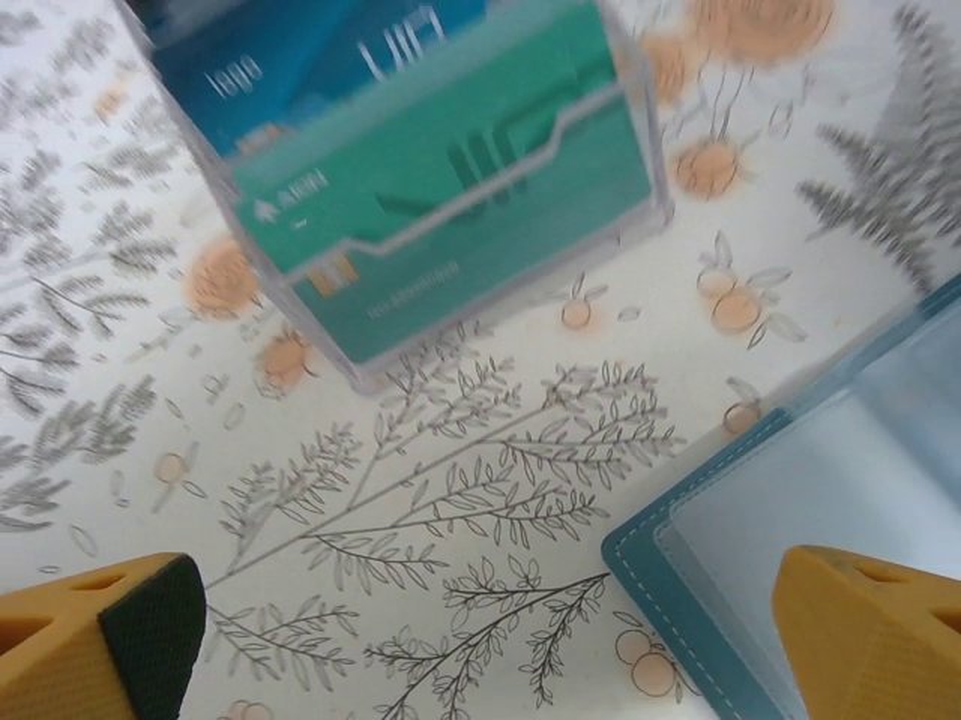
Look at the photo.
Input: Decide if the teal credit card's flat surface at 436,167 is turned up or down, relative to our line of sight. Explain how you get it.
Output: Normal (right, down, forward): x=0.24, y=0.47, z=-0.85
Result: down
